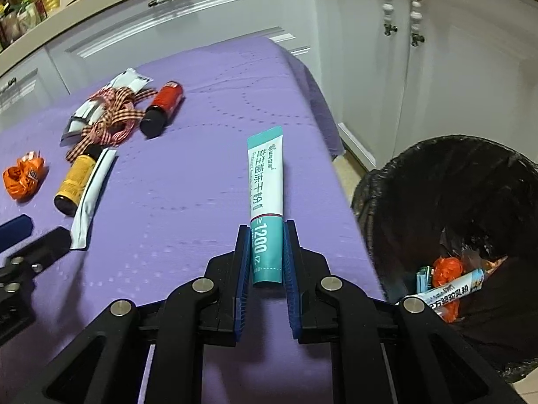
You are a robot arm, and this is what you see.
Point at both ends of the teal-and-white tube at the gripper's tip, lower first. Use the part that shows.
(267, 285) and (264, 126)

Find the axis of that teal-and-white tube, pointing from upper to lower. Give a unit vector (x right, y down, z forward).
[0.02, 0.82, -0.57]

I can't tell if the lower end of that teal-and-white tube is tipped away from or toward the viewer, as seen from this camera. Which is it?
toward the viewer

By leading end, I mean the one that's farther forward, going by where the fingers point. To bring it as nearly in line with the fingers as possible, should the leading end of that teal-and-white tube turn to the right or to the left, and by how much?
turn it 1° to the right

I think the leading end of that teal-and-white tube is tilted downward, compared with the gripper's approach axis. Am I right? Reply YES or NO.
NO

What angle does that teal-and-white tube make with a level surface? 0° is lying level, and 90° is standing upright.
2°

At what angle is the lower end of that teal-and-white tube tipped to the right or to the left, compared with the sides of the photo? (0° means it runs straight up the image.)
1° to the right

